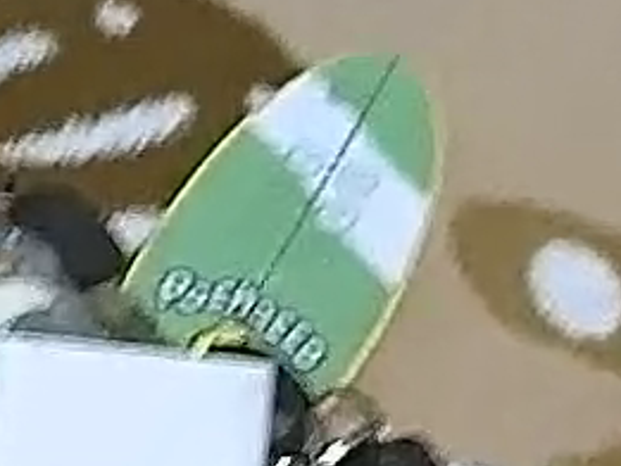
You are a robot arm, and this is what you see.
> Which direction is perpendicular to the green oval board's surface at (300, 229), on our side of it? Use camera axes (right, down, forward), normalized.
(0.08, -0.65, -0.76)
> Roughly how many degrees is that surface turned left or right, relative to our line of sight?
Right by 5°.
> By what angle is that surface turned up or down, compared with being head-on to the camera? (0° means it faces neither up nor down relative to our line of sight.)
Up by 41°.
